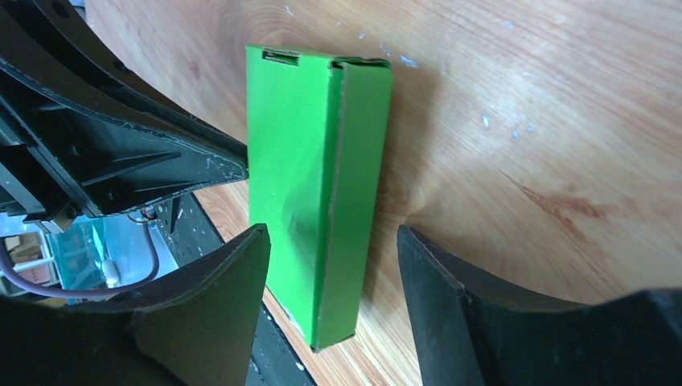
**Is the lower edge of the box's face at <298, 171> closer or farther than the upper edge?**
farther

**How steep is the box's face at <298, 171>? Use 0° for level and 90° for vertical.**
9°

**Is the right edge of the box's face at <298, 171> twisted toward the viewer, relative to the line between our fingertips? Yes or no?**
yes

